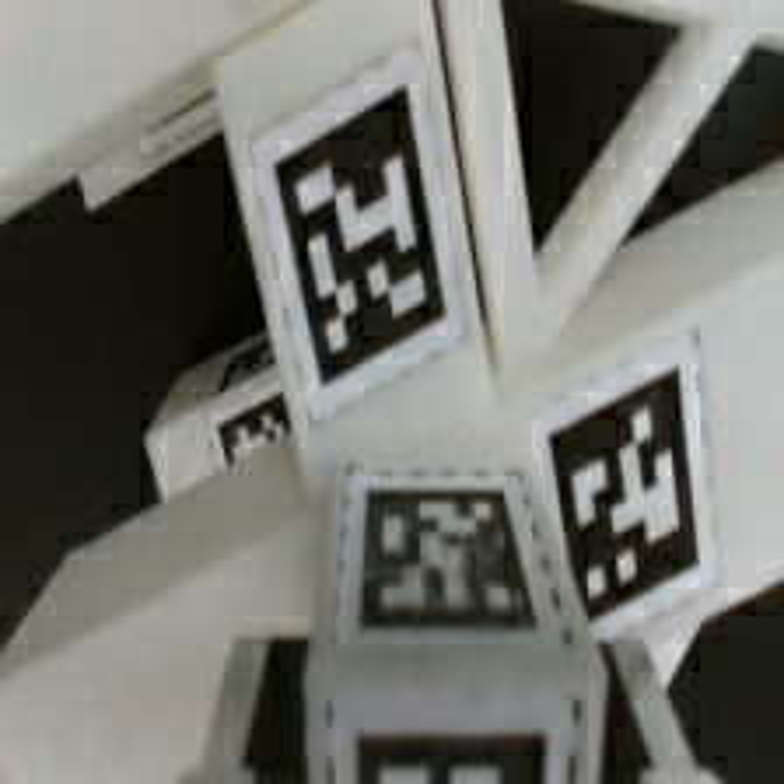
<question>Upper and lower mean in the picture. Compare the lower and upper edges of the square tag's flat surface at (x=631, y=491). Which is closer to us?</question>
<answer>The upper edge</answer>
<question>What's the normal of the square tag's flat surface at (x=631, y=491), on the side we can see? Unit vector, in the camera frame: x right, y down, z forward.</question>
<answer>[0.02, 0.26, -0.96]</answer>
